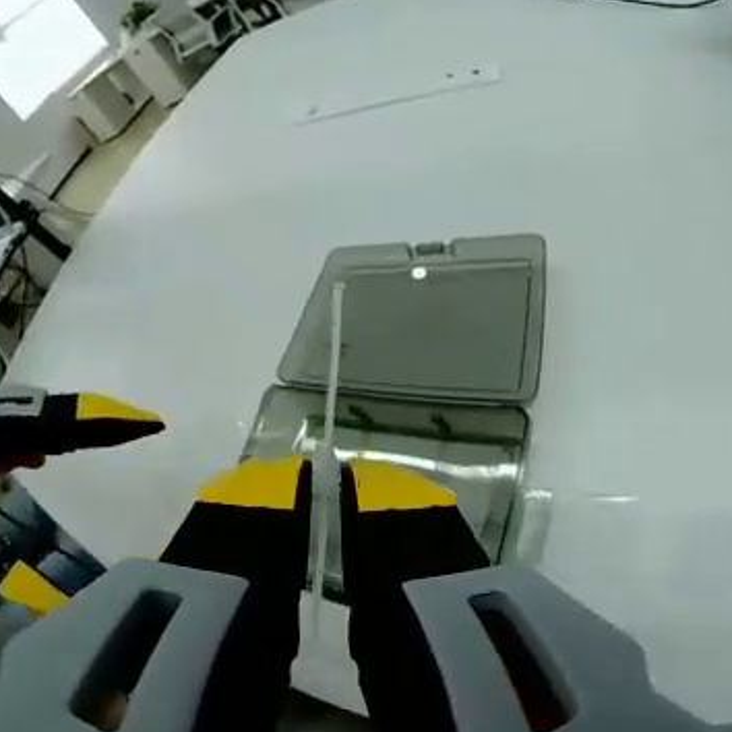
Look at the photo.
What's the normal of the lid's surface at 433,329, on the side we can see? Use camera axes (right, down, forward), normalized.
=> [-0.35, -0.47, -0.81]
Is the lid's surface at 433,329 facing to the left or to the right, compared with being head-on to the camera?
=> left
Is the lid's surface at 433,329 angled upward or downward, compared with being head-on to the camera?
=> up
